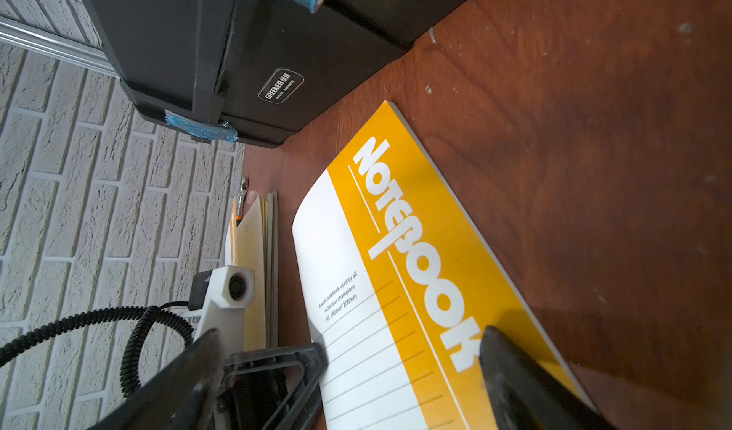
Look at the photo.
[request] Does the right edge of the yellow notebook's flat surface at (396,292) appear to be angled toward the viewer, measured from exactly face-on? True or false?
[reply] True
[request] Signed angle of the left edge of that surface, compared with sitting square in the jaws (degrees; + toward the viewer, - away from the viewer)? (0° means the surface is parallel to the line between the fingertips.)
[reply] -54
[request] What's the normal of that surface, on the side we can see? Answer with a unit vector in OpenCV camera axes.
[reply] x=-0.78, y=-0.12, z=-0.61
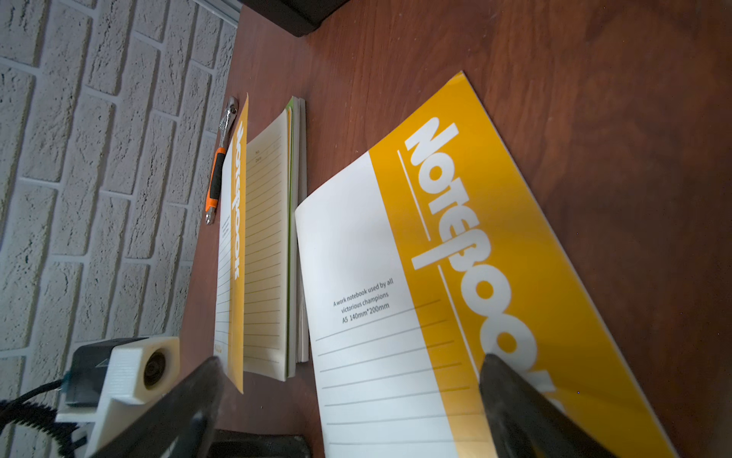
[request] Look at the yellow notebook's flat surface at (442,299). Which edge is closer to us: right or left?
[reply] The right edge
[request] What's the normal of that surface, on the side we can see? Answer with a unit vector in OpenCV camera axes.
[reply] x=-0.69, y=-0.15, z=-0.71
